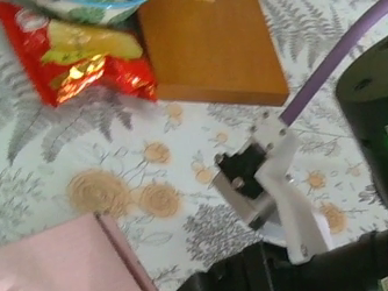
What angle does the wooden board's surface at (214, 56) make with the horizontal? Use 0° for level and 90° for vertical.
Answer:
0 degrees
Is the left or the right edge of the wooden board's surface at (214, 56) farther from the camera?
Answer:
Right
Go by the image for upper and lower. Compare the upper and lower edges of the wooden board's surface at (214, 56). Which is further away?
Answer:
Upper
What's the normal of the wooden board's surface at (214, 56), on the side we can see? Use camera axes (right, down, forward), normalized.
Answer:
[0.28, -0.54, -0.79]
